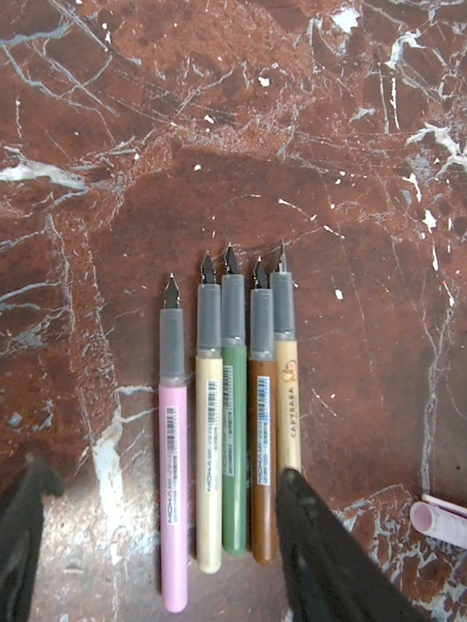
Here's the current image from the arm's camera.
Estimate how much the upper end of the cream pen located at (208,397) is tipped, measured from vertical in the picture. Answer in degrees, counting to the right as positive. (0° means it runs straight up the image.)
0

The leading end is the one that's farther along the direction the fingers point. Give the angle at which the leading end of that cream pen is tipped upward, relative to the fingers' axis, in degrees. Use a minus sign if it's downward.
54

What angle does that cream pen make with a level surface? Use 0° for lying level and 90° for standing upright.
0 deg

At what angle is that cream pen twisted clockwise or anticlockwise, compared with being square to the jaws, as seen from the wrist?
clockwise by 2 deg

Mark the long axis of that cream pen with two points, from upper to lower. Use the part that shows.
(209,254) and (208,573)

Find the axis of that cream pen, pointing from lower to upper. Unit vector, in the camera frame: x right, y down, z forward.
(0.00, -1.00, 0.07)

